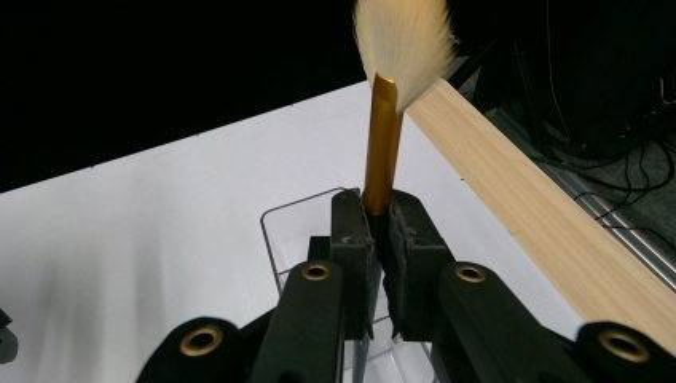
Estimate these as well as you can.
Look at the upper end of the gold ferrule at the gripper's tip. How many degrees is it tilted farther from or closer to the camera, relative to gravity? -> farther from the camera by 25°
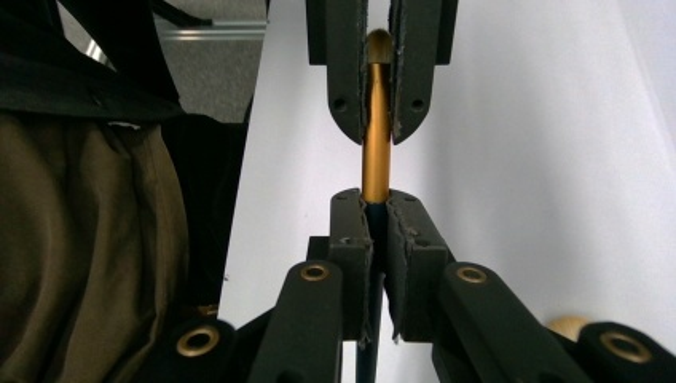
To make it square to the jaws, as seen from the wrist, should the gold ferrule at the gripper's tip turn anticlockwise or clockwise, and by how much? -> turn it anticlockwise by 1°
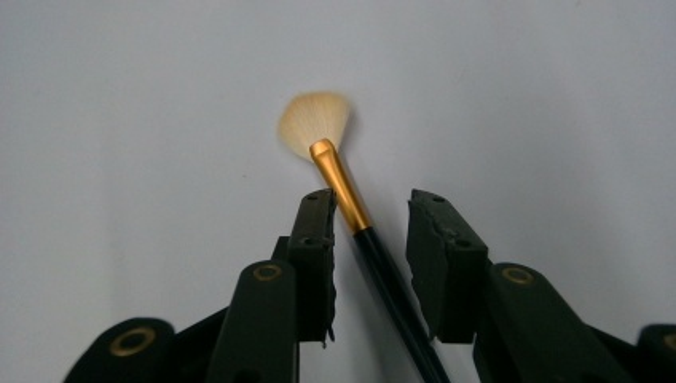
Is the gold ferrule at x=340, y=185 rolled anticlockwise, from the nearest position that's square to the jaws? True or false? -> true
